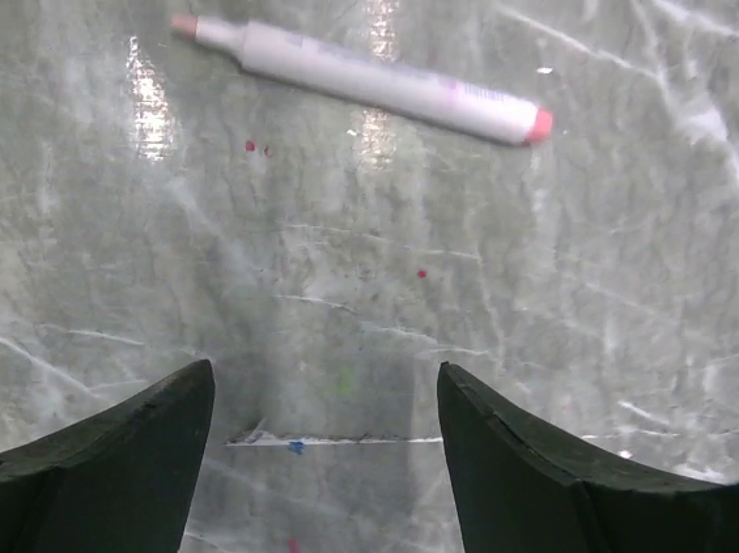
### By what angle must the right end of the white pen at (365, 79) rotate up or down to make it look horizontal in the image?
Turn it up by 17°

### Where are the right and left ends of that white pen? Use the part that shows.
(548, 136) and (172, 21)

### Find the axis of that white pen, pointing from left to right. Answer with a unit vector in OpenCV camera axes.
x=0.95, y=0.24, z=0.19

